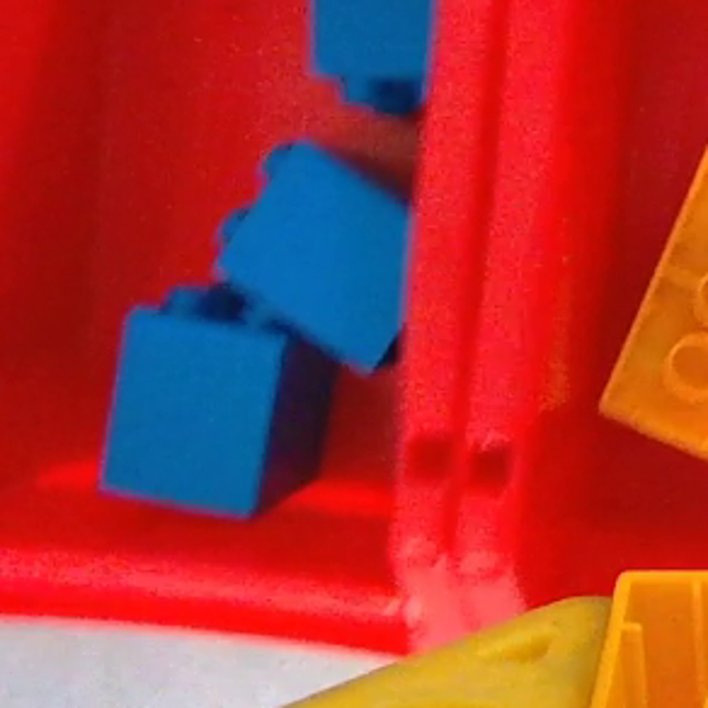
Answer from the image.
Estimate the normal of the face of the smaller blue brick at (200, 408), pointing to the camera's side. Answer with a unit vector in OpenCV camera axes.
(-0.38, 0.12, -0.92)
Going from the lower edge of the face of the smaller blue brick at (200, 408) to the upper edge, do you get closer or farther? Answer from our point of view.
closer
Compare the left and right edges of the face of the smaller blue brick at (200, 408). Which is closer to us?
right
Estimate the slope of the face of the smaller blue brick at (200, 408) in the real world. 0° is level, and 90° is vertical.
1 degree
